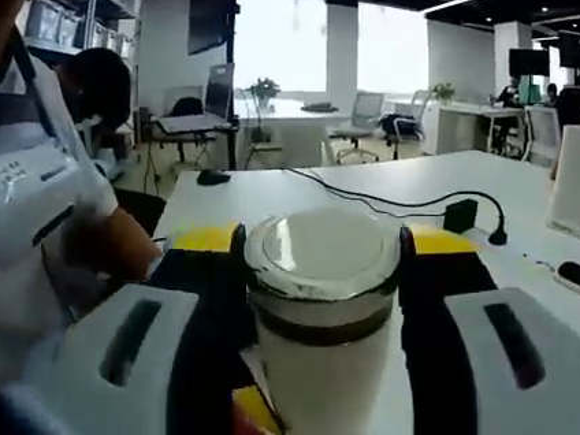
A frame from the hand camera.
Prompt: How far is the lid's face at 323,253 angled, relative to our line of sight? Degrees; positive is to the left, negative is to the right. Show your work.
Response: Normal (right, down, forward): (-0.06, -0.79, -0.61)
Result: 1

